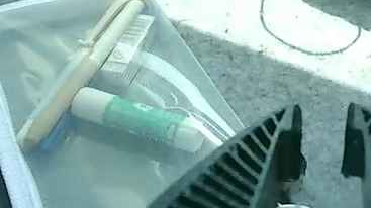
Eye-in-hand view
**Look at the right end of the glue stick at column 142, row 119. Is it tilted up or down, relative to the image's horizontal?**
down

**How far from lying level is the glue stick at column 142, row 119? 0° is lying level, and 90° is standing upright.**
0°

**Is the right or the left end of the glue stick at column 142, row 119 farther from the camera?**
left

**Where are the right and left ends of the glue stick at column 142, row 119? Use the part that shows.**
column 205, row 137 and column 73, row 100

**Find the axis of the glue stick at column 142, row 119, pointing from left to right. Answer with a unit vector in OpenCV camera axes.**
(0.93, 0.30, -0.22)

